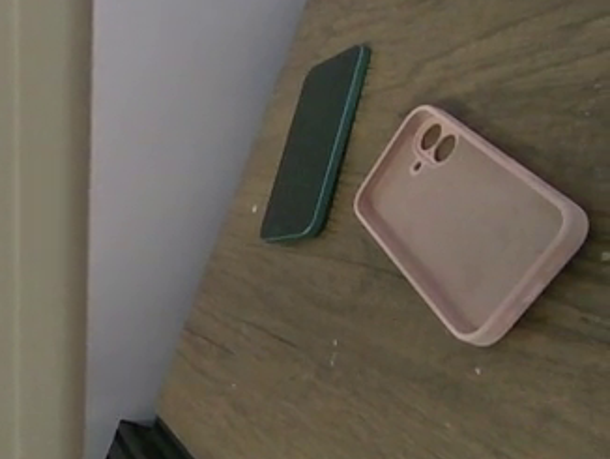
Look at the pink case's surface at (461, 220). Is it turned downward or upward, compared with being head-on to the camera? Upward
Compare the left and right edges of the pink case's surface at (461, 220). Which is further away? The left edge
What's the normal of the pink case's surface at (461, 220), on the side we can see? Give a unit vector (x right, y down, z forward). [-0.81, -0.33, -0.47]
